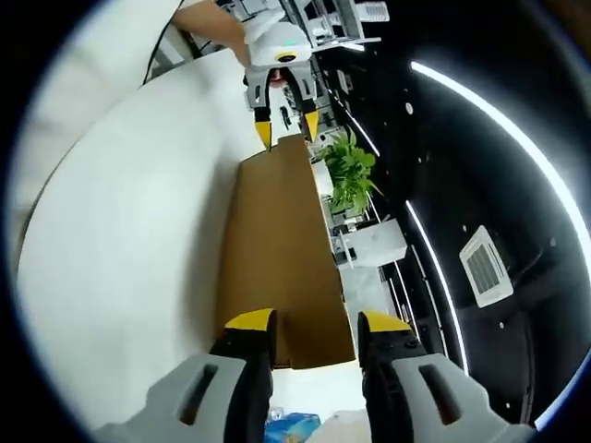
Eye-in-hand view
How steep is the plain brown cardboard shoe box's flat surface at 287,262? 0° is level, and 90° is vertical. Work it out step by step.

Normal (right, down, forward): [-0.42, -0.56, -0.71]
Up: [0.92, -0.30, -0.26]
Result: 88 deg.

